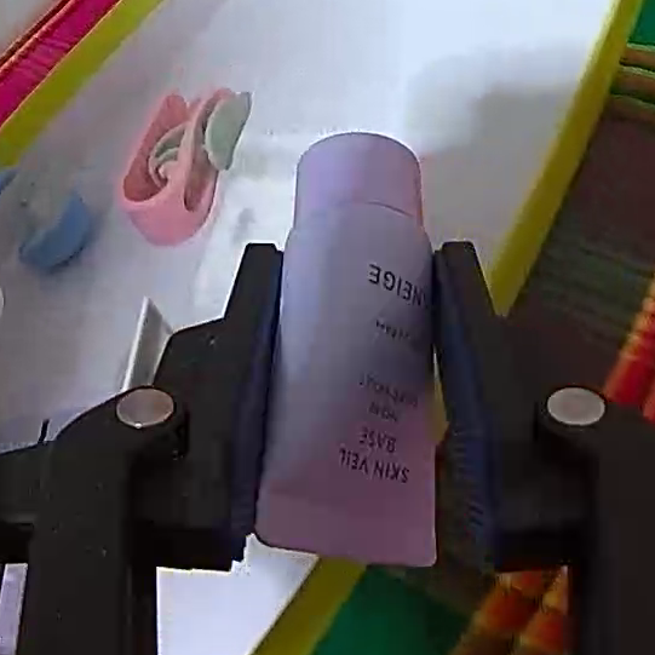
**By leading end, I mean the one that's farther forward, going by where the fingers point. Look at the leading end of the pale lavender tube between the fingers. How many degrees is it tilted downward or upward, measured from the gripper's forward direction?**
upward by 33 degrees

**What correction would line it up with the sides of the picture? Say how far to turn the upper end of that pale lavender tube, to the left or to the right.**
turn it to the left by 1 degree

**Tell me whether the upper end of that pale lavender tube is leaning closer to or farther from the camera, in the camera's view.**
farther from the camera

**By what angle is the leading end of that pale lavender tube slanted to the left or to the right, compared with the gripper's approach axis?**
to the right by 1 degree

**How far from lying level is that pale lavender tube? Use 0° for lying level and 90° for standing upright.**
4 degrees

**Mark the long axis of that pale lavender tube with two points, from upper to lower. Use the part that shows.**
(x=356, y=133) and (x=349, y=565)

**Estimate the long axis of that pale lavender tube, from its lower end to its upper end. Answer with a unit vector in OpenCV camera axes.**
x=0.03, y=-0.92, z=0.38

